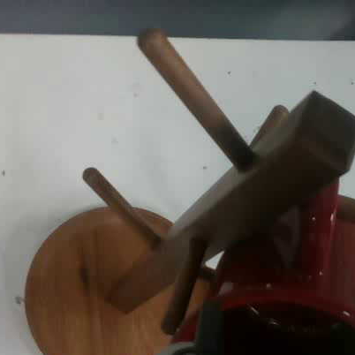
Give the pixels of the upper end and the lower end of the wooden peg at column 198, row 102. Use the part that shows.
column 143, row 32 and column 249, row 166

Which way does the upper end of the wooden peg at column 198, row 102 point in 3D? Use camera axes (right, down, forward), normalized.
[-0.59, -0.63, -0.51]

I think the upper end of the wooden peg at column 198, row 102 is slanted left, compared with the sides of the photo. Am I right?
yep

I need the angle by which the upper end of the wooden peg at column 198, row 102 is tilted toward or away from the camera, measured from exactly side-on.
27° toward the camera

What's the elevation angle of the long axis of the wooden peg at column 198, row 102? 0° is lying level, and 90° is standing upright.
30°

